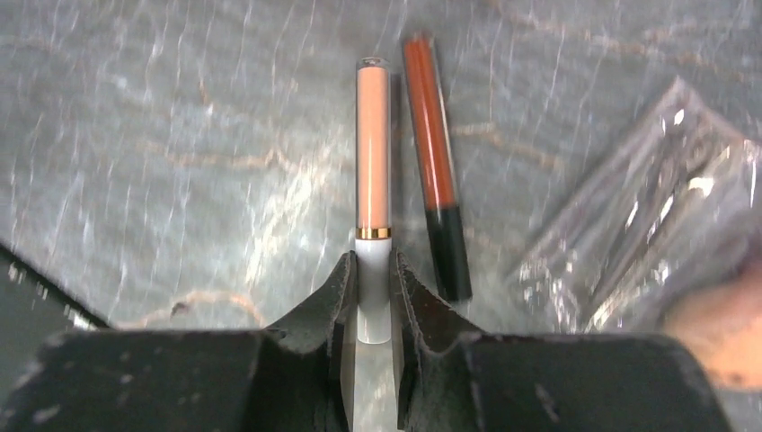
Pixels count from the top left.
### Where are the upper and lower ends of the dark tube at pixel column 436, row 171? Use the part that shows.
column 417, row 33 and column 454, row 301

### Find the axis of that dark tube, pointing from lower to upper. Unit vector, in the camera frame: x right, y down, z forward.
[-0.14, -0.99, -0.02]

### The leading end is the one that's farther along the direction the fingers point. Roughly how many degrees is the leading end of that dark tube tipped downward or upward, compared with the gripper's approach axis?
40 degrees upward

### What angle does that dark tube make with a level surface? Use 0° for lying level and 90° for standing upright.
2 degrees

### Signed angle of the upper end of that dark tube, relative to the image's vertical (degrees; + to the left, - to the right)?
8

